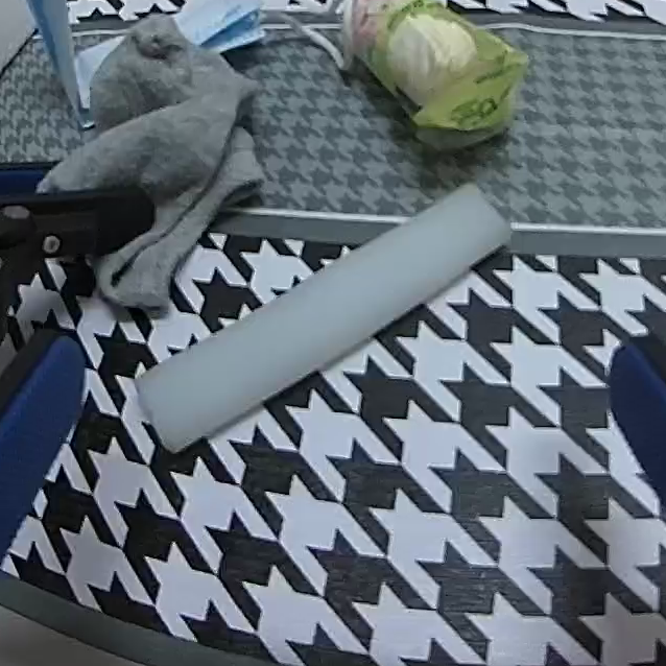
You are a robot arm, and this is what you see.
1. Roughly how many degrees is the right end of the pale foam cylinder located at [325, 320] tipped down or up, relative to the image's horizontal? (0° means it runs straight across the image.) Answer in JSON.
{"direction": "up", "degrees": 32}
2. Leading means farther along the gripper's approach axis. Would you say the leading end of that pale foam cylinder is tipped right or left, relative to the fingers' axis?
Right
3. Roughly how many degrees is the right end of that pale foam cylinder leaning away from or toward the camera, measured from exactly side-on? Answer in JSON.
{"direction": "away", "degrees": 12}
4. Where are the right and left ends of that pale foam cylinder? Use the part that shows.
[498, 205] and [148, 425]
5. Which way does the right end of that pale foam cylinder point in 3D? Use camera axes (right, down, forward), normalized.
(0.82, -0.53, 0.19)
